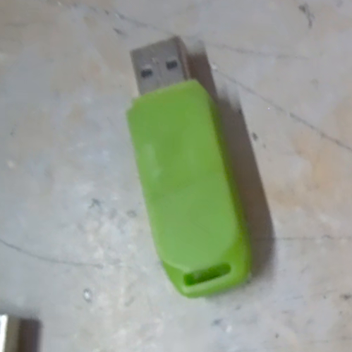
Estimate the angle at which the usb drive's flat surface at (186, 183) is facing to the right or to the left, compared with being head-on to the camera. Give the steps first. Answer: Normal (right, down, forward): x=-0.41, y=-0.34, z=-0.85
Result: 25 degrees to the left
